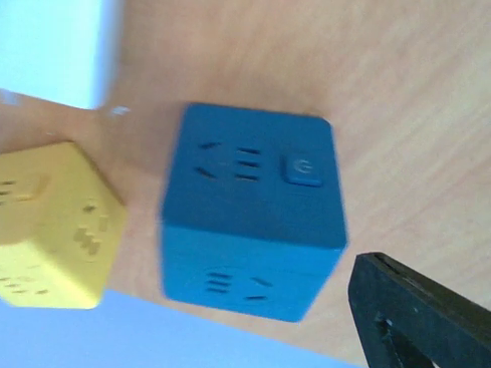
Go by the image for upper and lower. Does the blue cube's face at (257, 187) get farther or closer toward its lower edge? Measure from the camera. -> Closer.
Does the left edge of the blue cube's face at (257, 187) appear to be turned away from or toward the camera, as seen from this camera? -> Toward.
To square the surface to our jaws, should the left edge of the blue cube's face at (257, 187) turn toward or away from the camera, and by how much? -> 0°.
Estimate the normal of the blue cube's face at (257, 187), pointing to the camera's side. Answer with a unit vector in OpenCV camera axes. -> [0.14, -0.61, -0.78]
